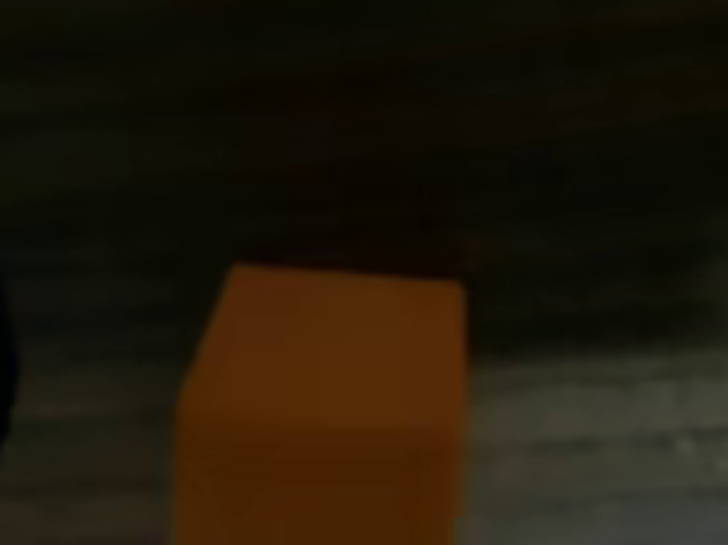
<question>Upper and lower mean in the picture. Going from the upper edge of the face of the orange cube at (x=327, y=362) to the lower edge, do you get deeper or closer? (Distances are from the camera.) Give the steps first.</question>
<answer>Normal (right, down, forward): x=0.04, y=-0.86, z=-0.51
Result: Closer</answer>
